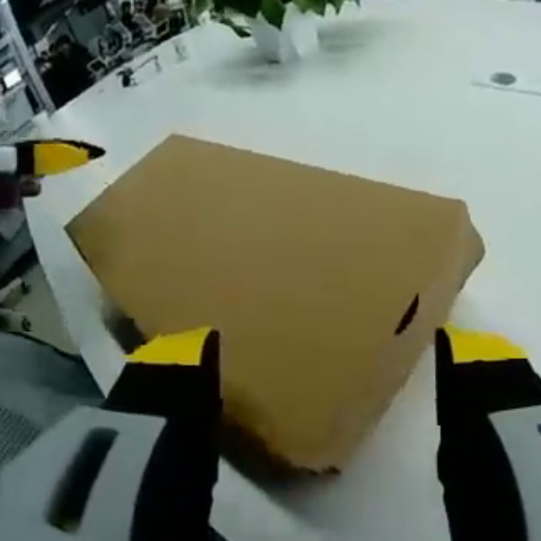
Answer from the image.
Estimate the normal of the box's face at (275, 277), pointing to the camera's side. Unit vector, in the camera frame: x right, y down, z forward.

[-0.33, -0.56, -0.76]

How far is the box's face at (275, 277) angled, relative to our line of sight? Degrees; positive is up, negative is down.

35

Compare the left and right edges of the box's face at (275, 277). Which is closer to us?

The right edge

